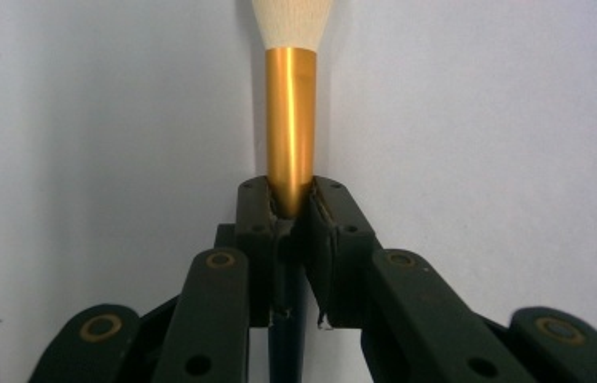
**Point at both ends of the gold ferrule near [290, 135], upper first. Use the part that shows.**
[289, 48] and [290, 217]

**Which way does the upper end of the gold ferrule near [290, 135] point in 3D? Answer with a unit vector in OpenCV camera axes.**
x=0.00, y=-0.98, z=-0.21

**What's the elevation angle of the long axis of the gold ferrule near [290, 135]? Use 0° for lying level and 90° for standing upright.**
5 deg

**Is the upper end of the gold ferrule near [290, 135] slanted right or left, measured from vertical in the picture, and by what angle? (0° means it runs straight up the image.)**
0 deg

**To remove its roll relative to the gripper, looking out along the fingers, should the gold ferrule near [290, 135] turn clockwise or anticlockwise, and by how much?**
turn it 2 deg clockwise

